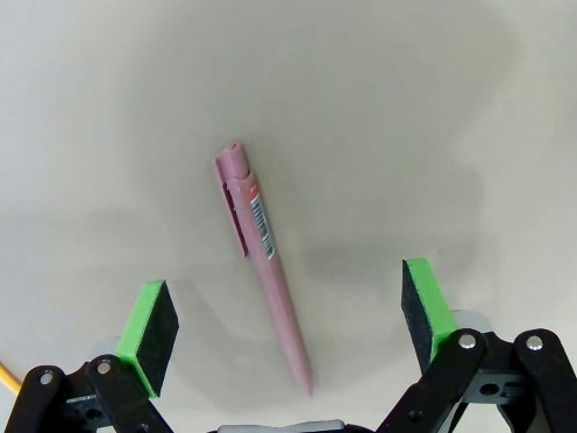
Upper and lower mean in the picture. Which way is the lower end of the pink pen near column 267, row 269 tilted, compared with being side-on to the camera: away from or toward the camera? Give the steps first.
Ends: lower column 312, row 393; upper column 225, row 144
Axis, upper to lower (right, down, forward): (0.23, 0.81, 0.55)
Result: away from the camera
